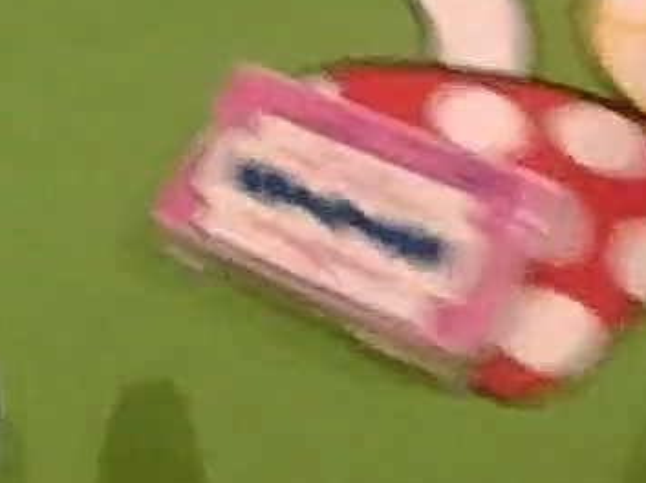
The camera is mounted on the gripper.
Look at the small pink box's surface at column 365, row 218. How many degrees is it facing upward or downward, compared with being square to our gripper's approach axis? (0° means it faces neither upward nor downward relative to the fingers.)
44 deg up
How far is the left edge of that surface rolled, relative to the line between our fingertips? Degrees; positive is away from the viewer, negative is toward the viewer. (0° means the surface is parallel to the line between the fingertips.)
4
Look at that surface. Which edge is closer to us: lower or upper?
Lower
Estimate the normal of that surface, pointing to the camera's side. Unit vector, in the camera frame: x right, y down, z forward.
(-0.10, -0.33, -0.94)
